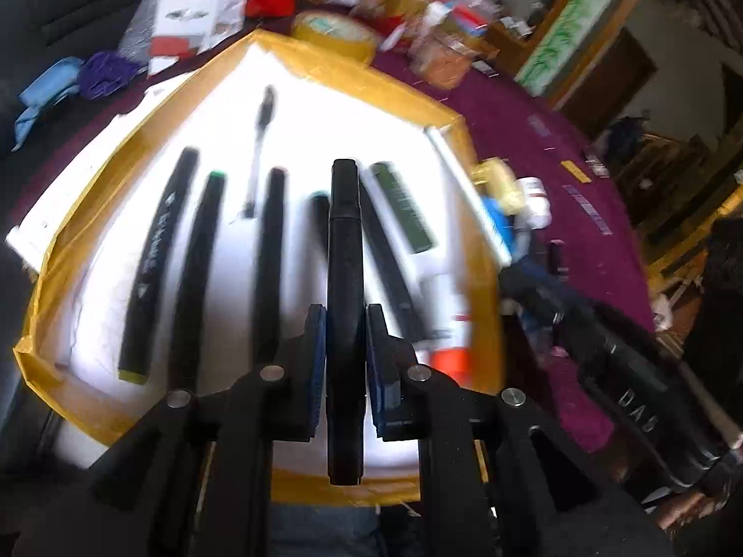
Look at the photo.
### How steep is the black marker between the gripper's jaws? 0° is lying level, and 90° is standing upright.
5°.

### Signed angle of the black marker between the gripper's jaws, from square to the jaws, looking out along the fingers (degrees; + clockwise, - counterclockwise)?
0

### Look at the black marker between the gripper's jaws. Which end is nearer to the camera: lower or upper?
Lower.

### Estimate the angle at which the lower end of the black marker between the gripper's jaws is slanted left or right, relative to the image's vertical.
0°.

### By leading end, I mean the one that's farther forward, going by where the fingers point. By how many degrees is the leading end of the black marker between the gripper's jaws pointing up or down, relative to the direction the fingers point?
47° up.

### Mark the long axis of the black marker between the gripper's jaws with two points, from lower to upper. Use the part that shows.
(345, 485) and (345, 159)

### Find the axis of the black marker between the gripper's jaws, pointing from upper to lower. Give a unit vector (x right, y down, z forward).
(0.03, 0.94, -0.33)

